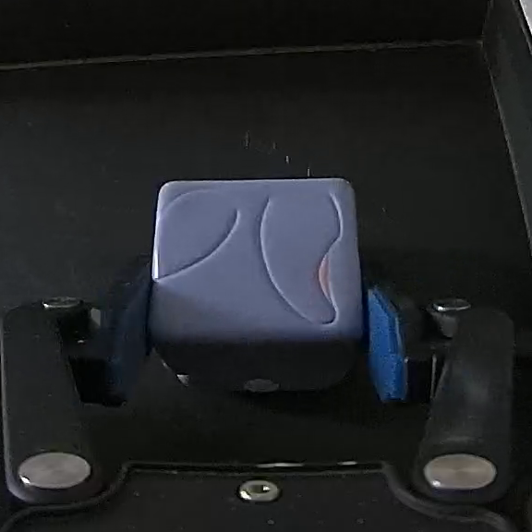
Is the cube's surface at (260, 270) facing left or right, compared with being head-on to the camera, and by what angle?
4 deg left
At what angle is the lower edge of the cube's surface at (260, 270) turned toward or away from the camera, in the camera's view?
22 deg toward
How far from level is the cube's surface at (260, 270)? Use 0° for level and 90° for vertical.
4 deg
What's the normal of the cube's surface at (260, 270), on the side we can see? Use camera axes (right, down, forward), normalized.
(-0.06, -0.39, -0.92)
